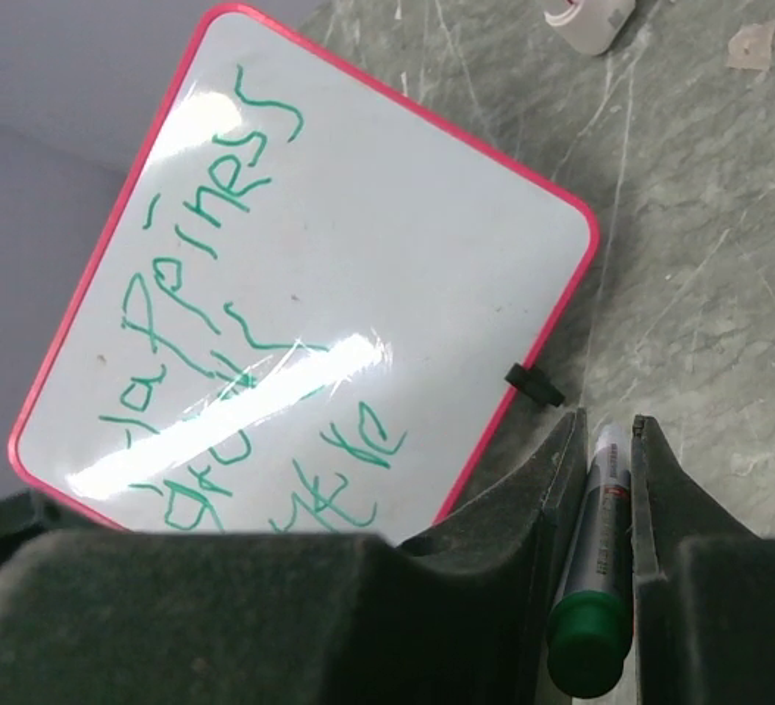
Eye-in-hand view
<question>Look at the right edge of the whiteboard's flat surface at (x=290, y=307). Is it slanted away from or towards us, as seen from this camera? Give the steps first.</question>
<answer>Normal (right, down, forward): x=-0.40, y=0.12, z=-0.91
Result: towards</answer>
